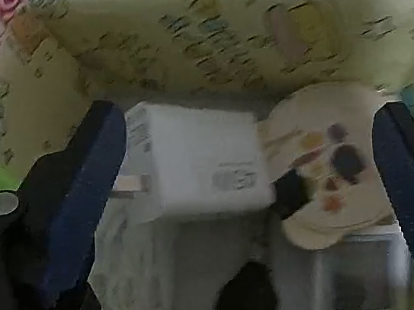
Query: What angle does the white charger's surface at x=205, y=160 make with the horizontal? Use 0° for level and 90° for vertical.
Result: 46°
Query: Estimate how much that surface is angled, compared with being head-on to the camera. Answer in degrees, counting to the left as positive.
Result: -37
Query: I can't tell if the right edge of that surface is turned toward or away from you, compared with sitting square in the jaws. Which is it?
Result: Away
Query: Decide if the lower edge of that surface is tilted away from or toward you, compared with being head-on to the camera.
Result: Toward
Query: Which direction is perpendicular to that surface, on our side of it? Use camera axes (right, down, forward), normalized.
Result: x=0.58, y=-0.22, z=-0.78
